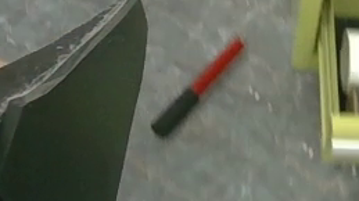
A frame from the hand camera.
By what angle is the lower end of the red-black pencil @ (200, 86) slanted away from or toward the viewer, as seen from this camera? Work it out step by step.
Ends: lower (156, 134); upper (241, 40)
Axis, upper to lower (right, down, forward): [-0.60, 0.65, -0.47]
Result: 30 degrees toward the viewer

